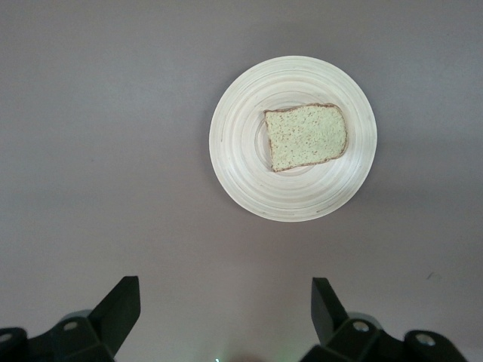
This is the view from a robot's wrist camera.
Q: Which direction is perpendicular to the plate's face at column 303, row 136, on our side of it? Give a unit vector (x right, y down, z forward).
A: (-0.15, 0.23, -0.96)
